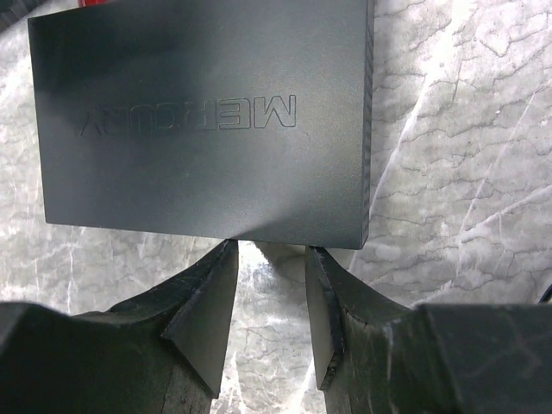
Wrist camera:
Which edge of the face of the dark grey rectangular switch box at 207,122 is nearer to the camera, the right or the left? right
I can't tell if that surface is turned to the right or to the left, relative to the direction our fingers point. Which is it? left
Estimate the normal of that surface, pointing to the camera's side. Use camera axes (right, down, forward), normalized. (-0.33, 0.15, -0.93)
